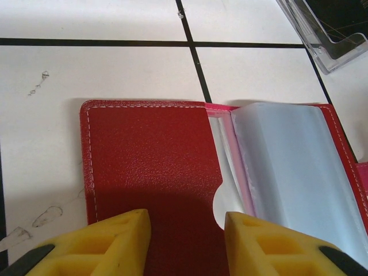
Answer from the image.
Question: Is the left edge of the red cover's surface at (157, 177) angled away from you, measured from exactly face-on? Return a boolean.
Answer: false

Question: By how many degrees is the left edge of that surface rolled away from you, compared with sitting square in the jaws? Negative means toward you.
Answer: -18

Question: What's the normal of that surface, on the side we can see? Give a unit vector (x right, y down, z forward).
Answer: x=0.31, y=-0.28, z=-0.91

